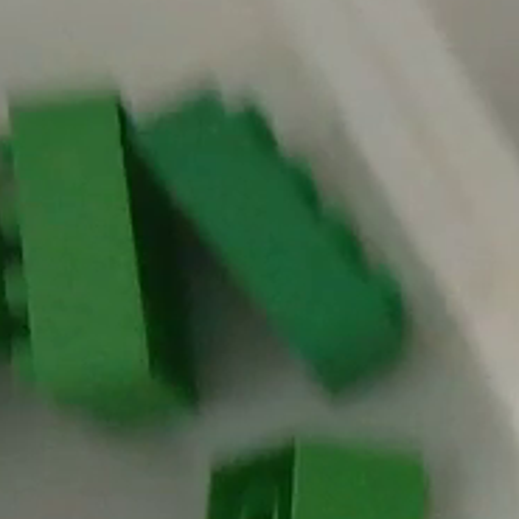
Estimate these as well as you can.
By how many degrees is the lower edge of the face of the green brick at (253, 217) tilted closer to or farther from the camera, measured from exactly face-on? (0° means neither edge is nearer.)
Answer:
26 degrees closer to the camera
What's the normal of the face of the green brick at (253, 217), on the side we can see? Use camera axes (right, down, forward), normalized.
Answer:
x=-0.20, y=-0.39, z=-0.90
